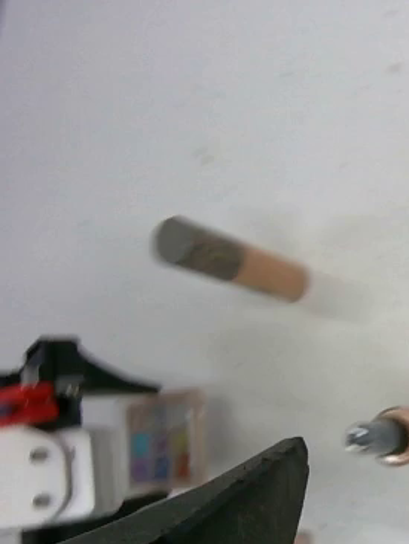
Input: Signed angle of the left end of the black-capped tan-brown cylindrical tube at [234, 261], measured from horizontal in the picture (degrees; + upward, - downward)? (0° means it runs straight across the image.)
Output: 19
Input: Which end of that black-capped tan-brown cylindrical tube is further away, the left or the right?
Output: right
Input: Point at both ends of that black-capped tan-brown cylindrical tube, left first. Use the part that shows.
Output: [153, 233] and [307, 287]
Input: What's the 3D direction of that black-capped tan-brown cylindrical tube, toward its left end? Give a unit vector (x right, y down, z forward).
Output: [-0.72, -0.22, -0.66]
